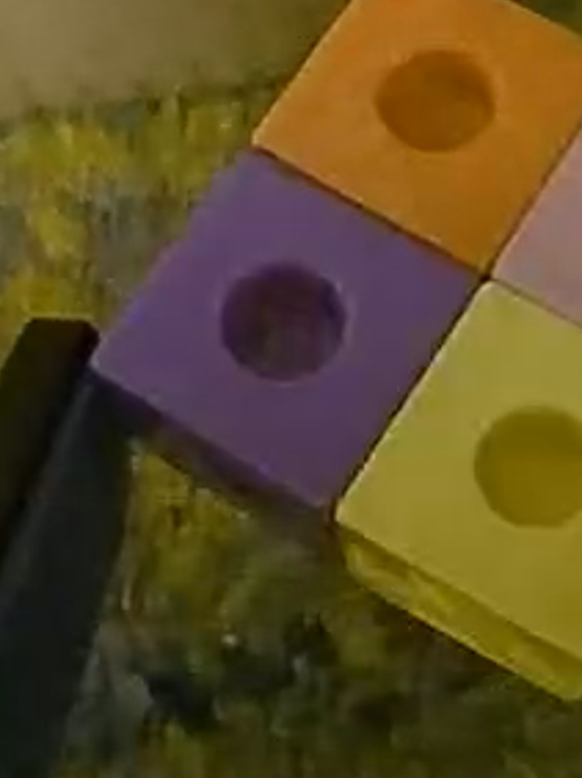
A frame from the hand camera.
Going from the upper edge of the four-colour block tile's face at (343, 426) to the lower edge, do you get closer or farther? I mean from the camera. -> closer
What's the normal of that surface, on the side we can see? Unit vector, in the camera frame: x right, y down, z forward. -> [-0.12, -0.35, -0.93]
